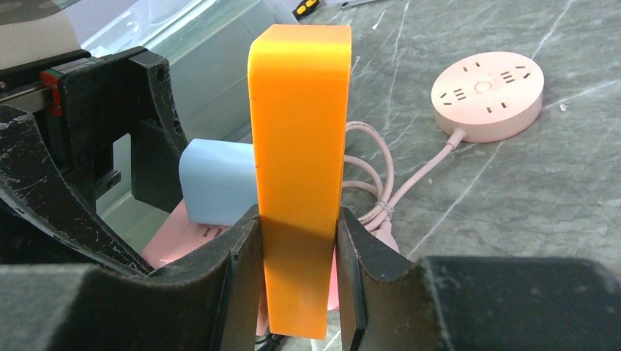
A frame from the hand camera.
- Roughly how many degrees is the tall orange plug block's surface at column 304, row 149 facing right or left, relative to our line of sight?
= Left by 7 degrees
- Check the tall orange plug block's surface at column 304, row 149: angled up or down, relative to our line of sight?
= Down
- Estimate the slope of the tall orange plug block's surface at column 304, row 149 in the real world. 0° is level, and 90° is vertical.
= 71 degrees
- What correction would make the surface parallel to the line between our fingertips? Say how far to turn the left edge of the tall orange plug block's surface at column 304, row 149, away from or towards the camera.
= Turn it towards the camera by 4 degrees
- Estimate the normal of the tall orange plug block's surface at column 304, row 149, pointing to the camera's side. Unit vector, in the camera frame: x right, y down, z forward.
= (-0.09, 0.57, -0.82)
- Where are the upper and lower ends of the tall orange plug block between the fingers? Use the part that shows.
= column 298, row 24 and column 299, row 339
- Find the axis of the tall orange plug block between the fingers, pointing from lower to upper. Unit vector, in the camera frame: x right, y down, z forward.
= (0.02, -0.83, -0.55)
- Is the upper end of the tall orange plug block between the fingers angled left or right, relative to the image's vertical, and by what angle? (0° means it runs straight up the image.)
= 0 degrees
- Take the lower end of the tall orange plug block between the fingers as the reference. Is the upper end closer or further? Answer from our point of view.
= Closer
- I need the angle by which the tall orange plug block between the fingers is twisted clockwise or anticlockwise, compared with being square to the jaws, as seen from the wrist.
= Clockwise by 2 degrees
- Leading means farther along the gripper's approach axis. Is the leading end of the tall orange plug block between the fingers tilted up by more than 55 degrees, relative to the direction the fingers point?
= Yes
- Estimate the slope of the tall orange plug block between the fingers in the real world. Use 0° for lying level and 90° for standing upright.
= 57 degrees
